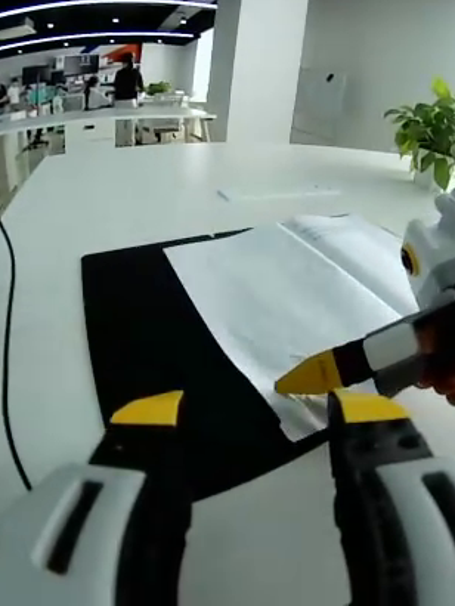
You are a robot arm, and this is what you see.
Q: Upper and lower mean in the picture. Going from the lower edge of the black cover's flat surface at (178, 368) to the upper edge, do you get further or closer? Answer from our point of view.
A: further
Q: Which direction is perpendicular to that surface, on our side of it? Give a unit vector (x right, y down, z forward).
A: x=0.05, y=-0.78, z=-0.63
